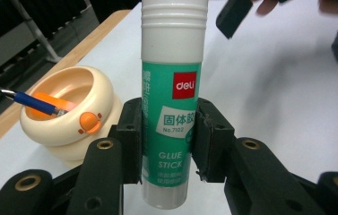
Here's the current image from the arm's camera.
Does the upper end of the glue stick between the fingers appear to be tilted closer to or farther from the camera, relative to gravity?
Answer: farther
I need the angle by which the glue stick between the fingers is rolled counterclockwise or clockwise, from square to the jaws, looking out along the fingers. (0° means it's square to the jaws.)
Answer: 1 degree CW
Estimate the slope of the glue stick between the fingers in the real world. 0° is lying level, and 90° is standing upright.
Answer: 54 degrees
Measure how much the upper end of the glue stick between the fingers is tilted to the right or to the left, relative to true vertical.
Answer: 20 degrees right
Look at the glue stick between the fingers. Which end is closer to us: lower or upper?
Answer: upper
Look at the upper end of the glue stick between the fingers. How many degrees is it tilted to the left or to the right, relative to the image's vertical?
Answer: 3 degrees right
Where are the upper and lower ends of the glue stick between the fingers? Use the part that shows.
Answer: <175, 0> and <163, 208>
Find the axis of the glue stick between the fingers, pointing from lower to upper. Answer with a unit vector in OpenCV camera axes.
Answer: x=0.05, y=-0.96, z=-0.27
